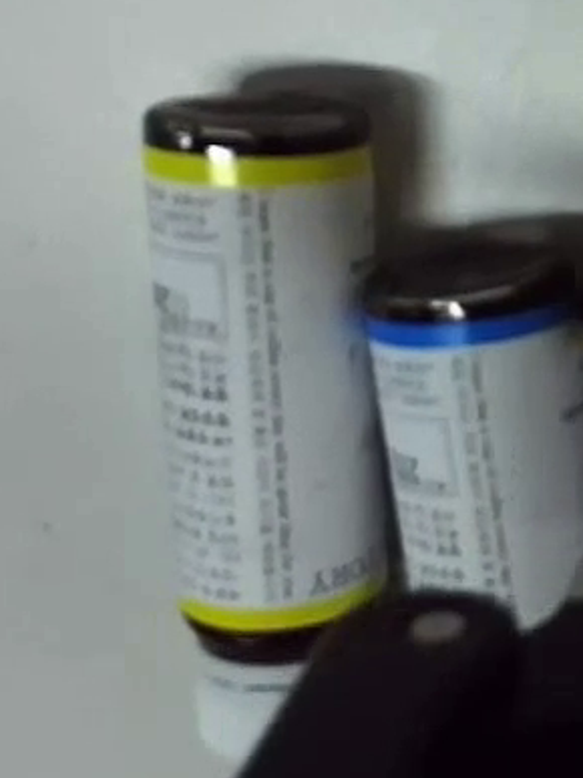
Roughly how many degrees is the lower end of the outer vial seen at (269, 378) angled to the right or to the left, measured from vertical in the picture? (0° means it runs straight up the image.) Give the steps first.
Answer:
Ends: lower (291, 663); upper (247, 95)
Result: 4 degrees right
